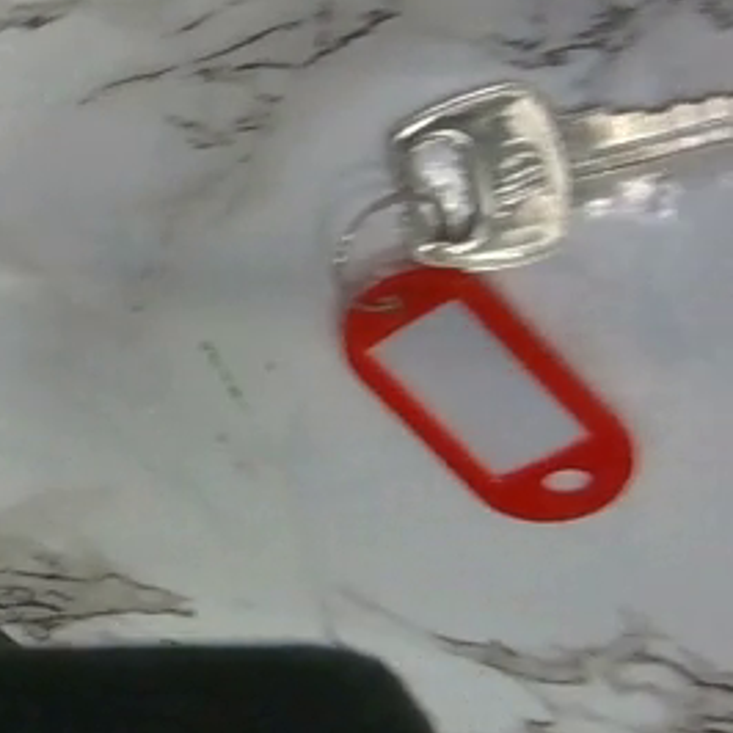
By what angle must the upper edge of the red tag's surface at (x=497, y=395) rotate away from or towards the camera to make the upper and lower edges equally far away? Turn it away from the camera by 31°.
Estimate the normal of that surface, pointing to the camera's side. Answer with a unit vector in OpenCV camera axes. (0.03, 0.49, -0.87)
